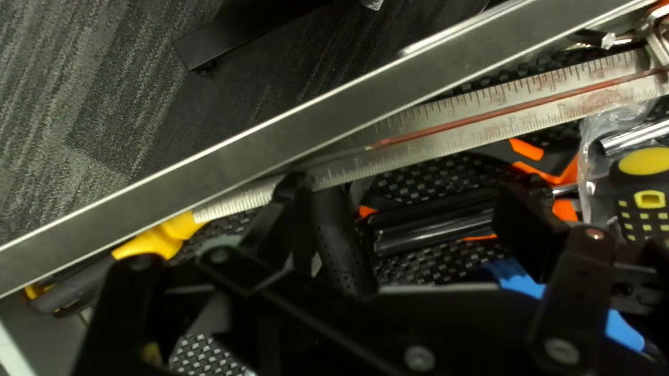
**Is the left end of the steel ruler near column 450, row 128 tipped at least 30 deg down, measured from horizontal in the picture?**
no

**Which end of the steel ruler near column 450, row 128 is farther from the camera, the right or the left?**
right

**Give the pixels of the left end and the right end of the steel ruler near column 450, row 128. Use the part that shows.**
column 291, row 172 and column 664, row 69

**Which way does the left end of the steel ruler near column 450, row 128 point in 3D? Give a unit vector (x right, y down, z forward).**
[-0.96, 0.27, -0.10]

